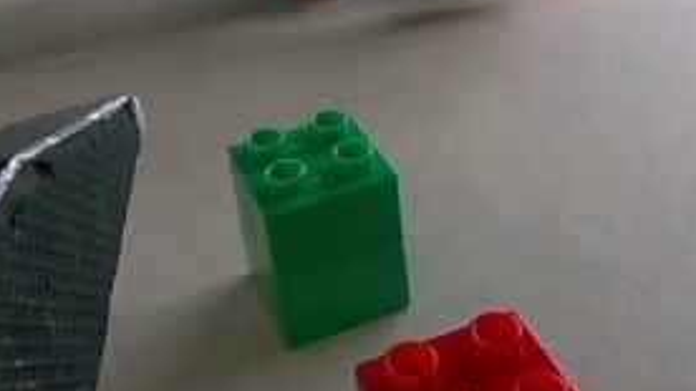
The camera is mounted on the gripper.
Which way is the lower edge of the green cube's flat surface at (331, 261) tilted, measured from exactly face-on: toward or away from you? Away.
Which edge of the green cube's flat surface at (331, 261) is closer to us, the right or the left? Left.
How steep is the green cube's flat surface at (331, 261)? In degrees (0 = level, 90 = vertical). 87 deg.
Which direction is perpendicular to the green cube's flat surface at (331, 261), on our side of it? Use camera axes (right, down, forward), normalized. (0.31, 0.48, -0.82)
